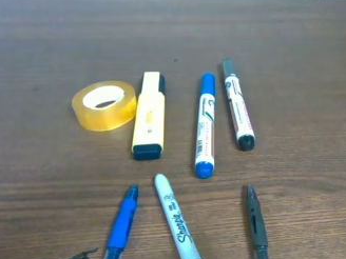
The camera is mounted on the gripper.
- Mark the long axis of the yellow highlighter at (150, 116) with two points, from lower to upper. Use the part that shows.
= (146, 160) and (155, 71)
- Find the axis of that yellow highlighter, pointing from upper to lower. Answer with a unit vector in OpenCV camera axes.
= x=-0.03, y=0.68, z=-0.73
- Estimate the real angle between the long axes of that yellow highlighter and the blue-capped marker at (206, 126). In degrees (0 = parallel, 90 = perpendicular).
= 4°
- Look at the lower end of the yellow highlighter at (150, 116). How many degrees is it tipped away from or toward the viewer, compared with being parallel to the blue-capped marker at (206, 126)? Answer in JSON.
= {"direction": "toward", "degrees": 1}
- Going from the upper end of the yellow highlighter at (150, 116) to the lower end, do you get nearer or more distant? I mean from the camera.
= nearer
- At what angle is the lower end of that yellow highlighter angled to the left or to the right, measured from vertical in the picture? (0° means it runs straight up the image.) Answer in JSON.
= {"direction": "left", "degrees": 6}
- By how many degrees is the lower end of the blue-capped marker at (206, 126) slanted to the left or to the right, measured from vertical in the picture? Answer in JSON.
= {"direction": "left", "degrees": 2}
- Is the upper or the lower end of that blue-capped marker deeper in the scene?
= upper
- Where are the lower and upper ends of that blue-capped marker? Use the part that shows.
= (204, 178) and (208, 73)
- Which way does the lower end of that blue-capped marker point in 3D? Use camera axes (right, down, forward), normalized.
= x=-0.09, y=0.68, z=-0.73
